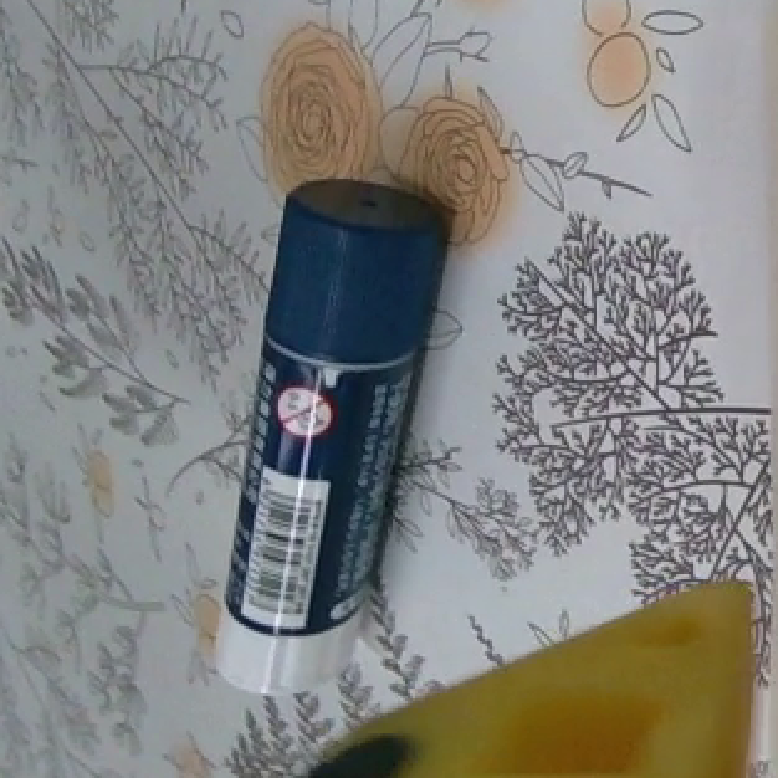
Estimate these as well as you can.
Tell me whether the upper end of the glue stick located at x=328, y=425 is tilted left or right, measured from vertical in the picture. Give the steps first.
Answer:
Ends: upper x=379, y=186; lower x=273, y=692
Result: Right.
